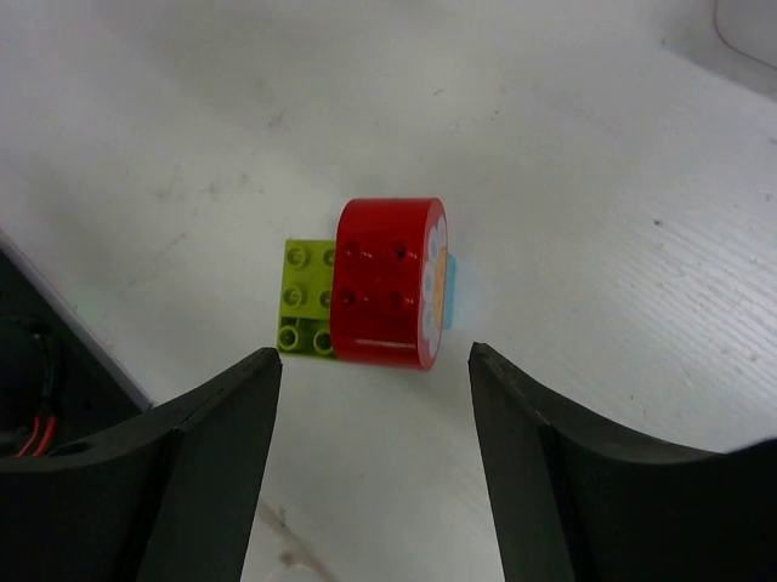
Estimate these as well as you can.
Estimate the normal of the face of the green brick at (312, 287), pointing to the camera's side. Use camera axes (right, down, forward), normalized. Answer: [-0.36, -0.18, -0.92]
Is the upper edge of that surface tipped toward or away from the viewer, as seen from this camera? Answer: Away.
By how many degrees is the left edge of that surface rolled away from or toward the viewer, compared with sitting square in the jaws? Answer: Away by 20 degrees.
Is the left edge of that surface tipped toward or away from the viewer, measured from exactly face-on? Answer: Away.
